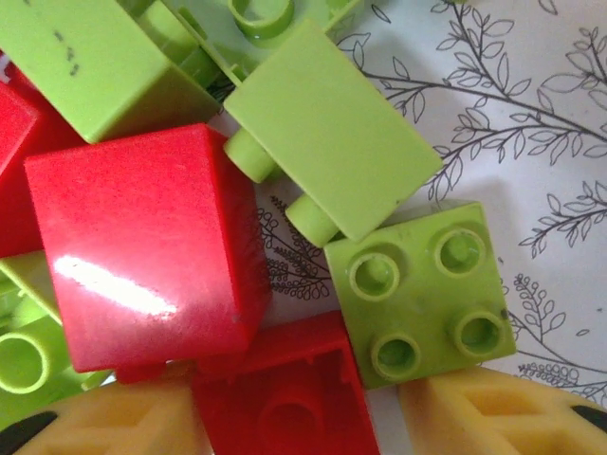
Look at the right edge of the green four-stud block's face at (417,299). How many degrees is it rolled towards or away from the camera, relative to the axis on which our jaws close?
towards the camera by 4°
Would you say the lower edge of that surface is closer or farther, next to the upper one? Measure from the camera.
farther
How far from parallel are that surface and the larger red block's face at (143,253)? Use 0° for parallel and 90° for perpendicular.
3°
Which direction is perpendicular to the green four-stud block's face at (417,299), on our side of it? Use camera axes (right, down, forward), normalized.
x=-0.07, y=0.15, z=-0.99
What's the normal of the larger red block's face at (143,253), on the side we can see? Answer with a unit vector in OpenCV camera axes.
x=-0.04, y=0.10, z=-0.99
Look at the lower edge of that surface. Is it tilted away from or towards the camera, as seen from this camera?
away from the camera
